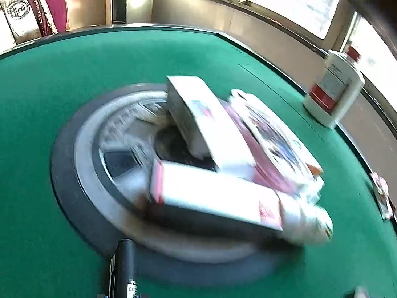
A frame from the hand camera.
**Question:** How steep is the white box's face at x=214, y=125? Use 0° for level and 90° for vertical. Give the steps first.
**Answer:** Normal (right, down, forward): x=0.25, y=-0.68, z=-0.69
Up: x=0.30, y=-0.69, z=-0.65
Result: 4 degrees.

